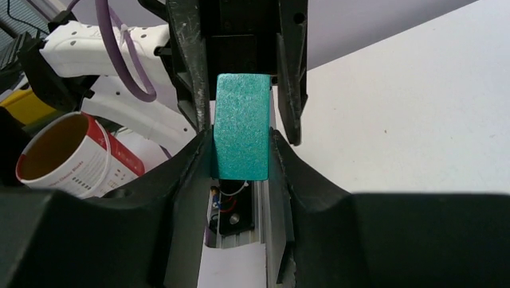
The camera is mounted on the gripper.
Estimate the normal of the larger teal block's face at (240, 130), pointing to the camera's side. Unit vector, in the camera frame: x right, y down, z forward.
[-0.04, -0.17, -0.99]

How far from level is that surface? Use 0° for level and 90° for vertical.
39°

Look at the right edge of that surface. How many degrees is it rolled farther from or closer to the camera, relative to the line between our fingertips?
2° closer to the camera

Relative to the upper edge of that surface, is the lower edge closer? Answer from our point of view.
yes

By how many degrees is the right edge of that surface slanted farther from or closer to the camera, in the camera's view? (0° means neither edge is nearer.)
5° closer to the camera

